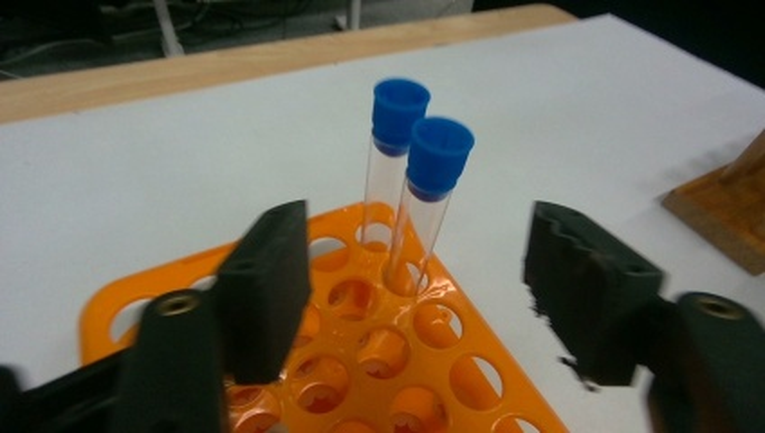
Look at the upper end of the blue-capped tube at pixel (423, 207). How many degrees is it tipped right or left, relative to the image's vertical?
16 degrees right
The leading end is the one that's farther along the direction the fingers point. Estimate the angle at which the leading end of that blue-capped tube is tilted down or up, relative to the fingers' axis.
57 degrees down
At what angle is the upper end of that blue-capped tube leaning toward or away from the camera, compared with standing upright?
2 degrees toward
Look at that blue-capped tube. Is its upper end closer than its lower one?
Yes
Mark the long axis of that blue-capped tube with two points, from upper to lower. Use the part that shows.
(448, 119) and (398, 294)
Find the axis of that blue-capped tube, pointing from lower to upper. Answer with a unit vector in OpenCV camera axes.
x=0.11, y=-0.64, z=-0.76
